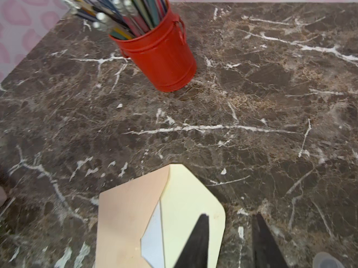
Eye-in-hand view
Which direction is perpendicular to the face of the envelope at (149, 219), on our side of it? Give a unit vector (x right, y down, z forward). (-0.43, -0.34, -0.84)
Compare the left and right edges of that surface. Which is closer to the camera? right
